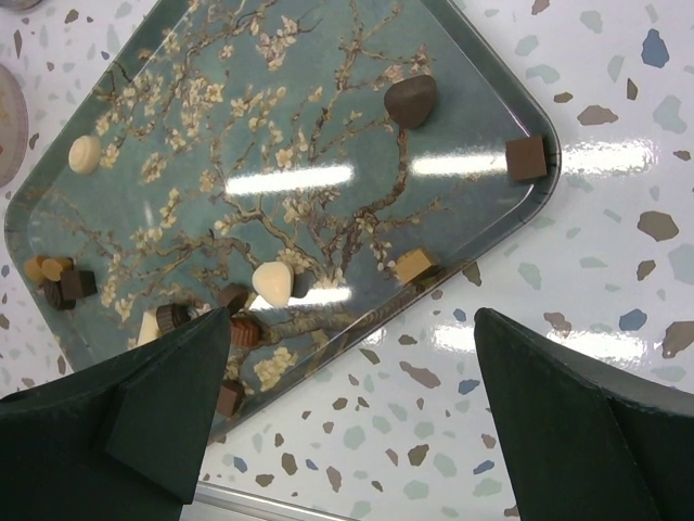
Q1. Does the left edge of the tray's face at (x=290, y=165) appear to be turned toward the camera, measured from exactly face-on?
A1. No.

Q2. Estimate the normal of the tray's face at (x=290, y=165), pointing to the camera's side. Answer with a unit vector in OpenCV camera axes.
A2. [-0.37, 0.07, -0.93]

